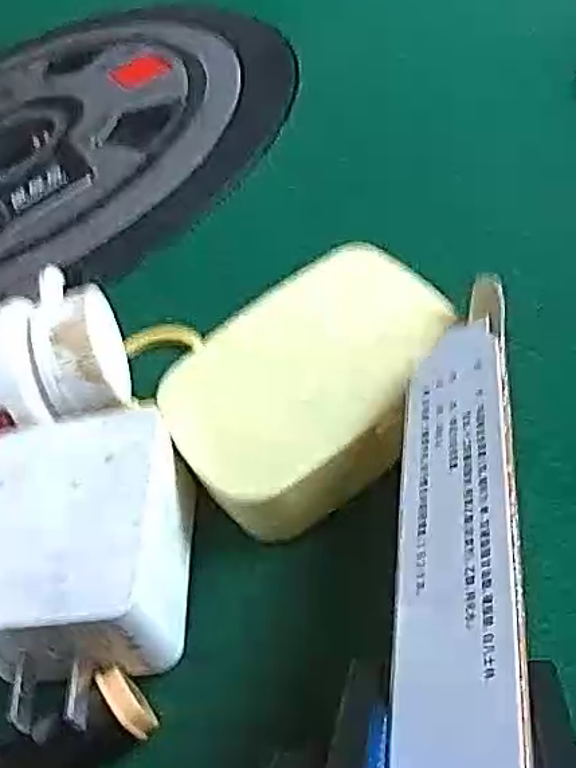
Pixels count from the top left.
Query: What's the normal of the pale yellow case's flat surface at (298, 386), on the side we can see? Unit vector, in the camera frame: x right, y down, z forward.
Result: (-0.28, -0.58, -0.77)
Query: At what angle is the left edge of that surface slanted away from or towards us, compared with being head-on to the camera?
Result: Away by 19°
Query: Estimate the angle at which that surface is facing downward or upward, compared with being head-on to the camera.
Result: Up by 37°
